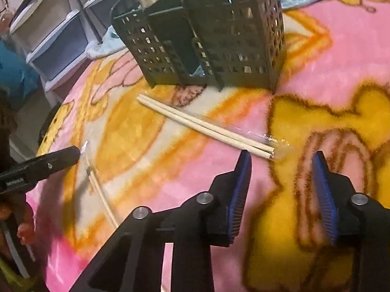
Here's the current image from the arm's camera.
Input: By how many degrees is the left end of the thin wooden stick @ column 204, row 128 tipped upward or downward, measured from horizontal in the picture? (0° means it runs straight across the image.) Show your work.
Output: Ends: left column 137, row 96; right column 272, row 157
Result: Up by 24°.
